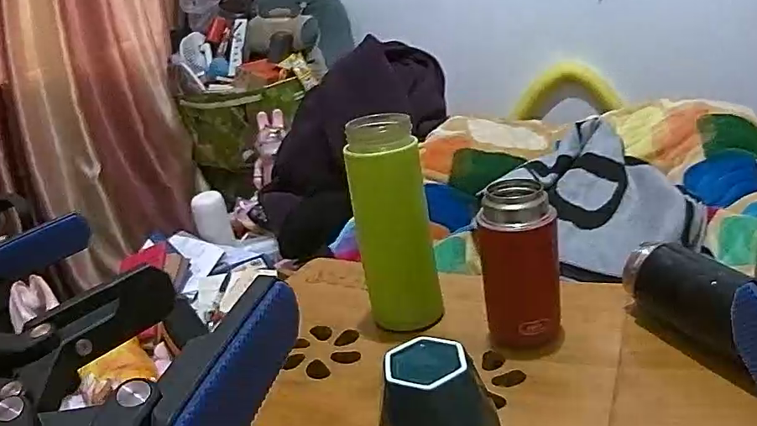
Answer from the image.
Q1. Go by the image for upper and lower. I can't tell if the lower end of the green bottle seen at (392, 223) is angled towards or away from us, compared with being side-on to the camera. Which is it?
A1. away

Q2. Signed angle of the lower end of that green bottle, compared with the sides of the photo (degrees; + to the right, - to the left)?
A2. 9

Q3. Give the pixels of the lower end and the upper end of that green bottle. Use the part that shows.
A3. (411, 330) and (376, 114)

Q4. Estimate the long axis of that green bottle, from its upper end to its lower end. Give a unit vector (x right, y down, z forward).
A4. x=0.15, y=0.93, z=0.35

